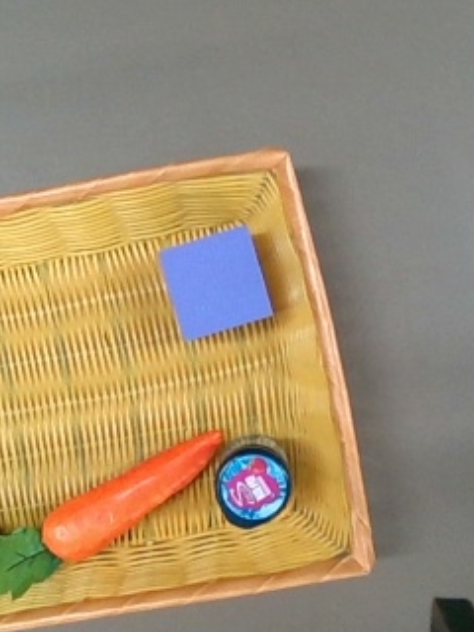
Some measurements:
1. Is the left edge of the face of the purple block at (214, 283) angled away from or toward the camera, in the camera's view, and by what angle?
4° away from the camera
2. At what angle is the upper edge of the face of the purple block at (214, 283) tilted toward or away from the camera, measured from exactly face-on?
3° away from the camera
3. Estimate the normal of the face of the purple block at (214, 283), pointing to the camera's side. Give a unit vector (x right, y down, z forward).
(-0.04, -0.02, -1.00)
